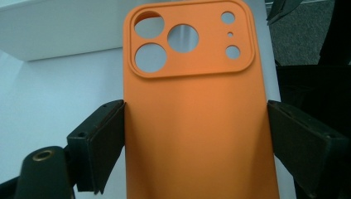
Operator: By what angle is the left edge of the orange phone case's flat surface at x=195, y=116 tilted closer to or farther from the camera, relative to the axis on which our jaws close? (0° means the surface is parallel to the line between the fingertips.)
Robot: farther from the camera by 2°
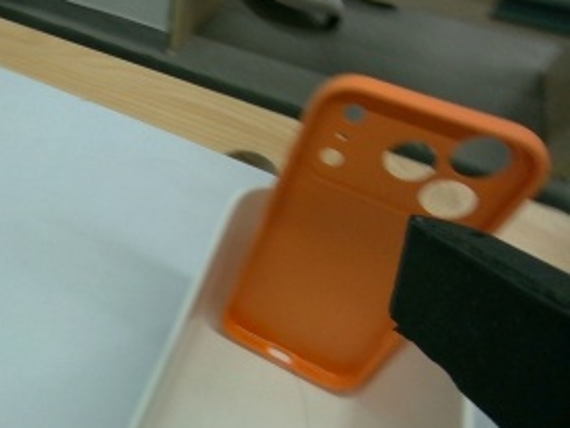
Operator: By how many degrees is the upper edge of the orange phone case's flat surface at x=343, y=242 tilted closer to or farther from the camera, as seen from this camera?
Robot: closer to the camera by 36°
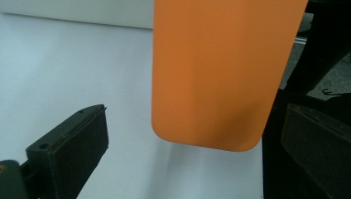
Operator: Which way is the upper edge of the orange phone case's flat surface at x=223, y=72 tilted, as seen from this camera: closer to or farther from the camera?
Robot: closer to the camera
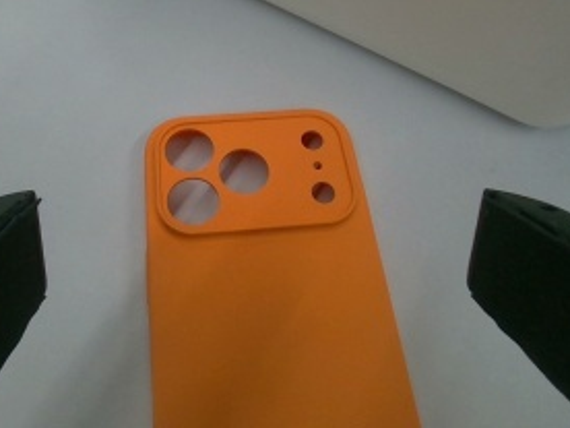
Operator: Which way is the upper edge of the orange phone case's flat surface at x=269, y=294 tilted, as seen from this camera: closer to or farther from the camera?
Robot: farther from the camera
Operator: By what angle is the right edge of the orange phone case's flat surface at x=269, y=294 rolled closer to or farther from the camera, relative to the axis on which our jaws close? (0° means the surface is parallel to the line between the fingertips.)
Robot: farther from the camera by 1°
